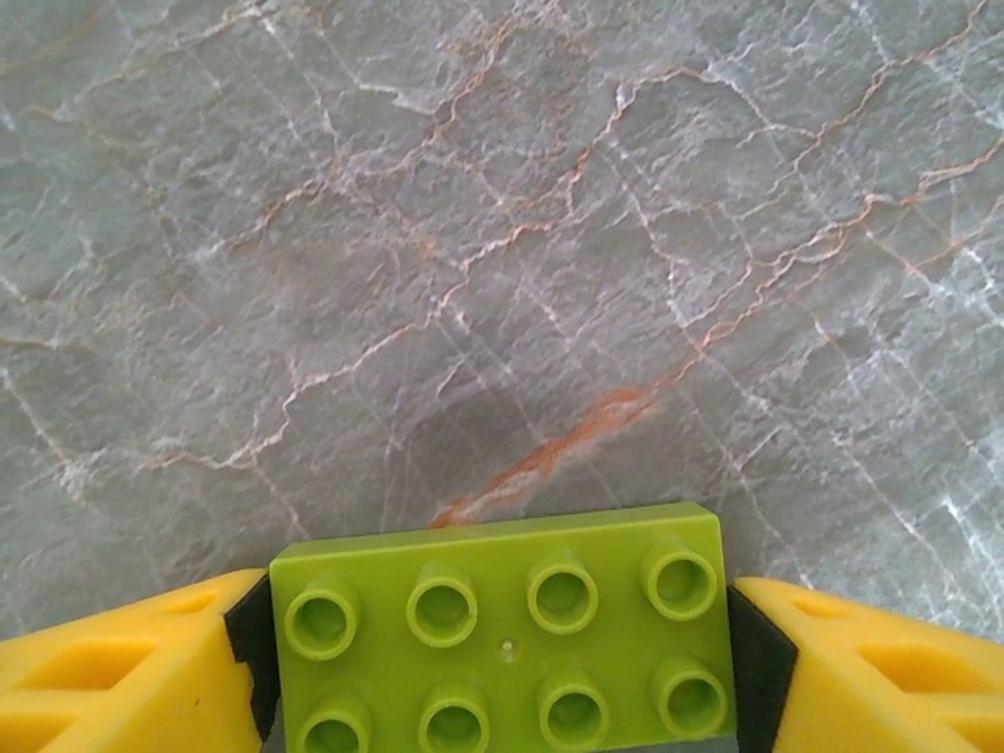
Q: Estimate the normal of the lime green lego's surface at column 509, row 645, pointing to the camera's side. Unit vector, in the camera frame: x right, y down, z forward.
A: x=0.04, y=-0.05, z=-1.00
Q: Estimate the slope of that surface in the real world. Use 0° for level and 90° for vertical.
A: 2°.
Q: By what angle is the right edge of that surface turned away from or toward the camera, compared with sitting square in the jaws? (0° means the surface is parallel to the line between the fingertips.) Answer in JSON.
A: {"direction": "away", "degrees": 3}
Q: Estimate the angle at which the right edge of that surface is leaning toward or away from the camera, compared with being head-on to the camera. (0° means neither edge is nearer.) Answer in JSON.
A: {"direction": "away", "degrees": 3}
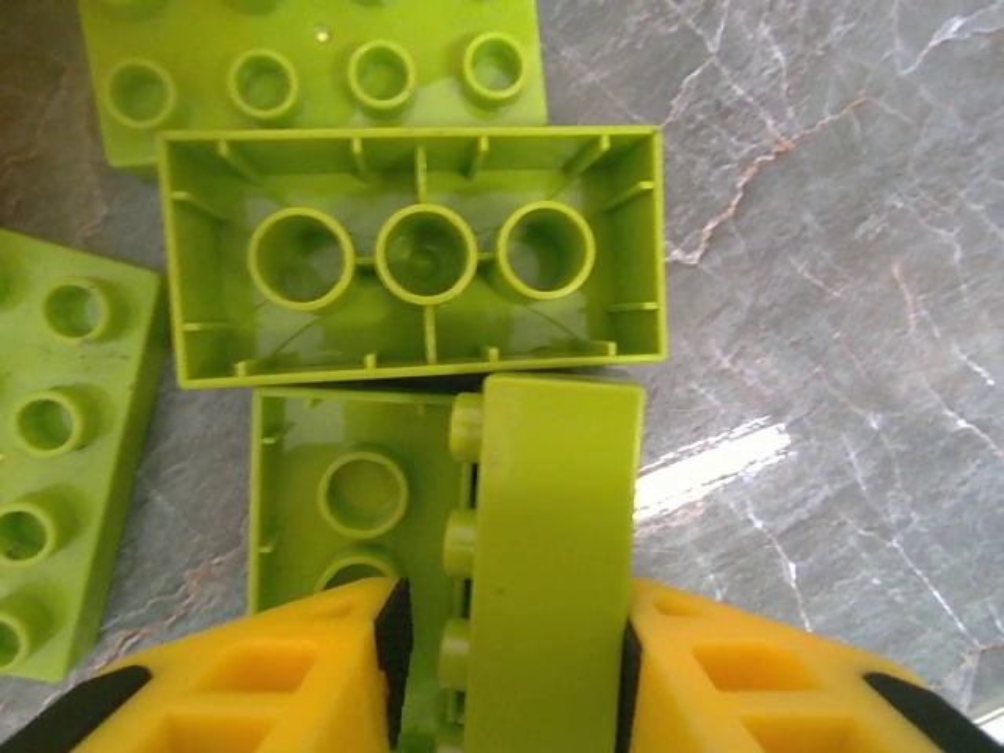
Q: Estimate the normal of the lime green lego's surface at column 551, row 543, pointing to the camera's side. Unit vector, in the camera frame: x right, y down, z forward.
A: x=-0.10, y=0.07, z=-0.99
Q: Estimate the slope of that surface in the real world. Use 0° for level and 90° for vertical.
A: 13°.
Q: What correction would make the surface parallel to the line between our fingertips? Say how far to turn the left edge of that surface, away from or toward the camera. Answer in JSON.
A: {"turn": "toward", "degrees": 5}
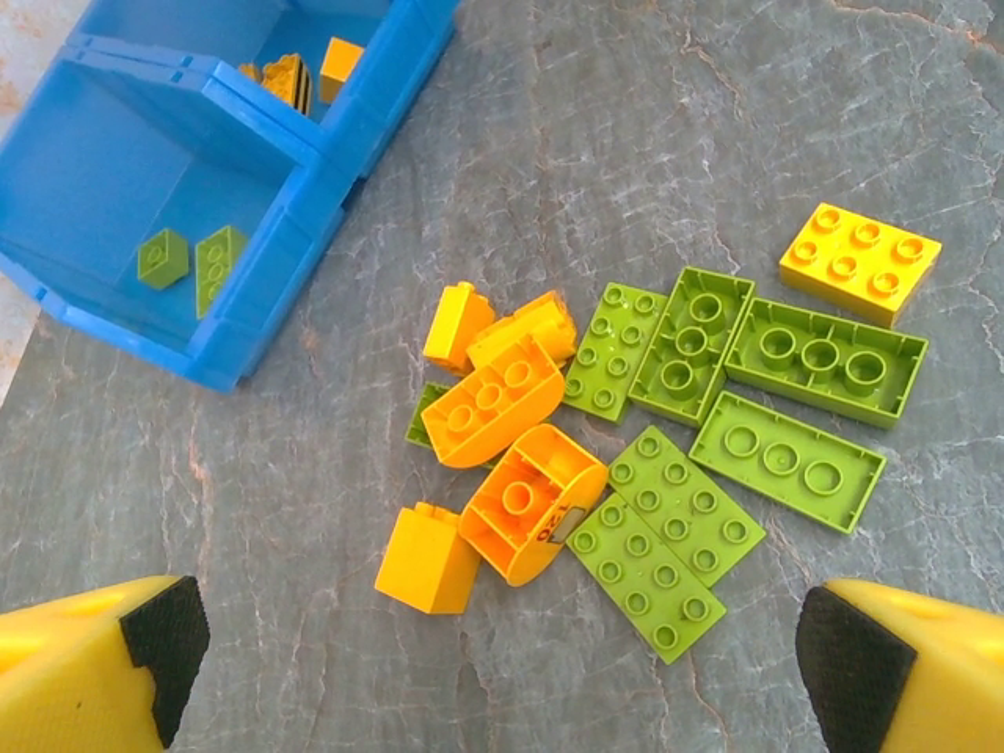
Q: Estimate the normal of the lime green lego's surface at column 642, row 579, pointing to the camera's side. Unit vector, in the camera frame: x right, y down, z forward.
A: x=-0.39, y=-0.31, z=-0.87
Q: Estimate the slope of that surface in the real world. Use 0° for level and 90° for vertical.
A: 2°.
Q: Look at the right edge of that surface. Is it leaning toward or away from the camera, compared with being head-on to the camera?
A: Toward.
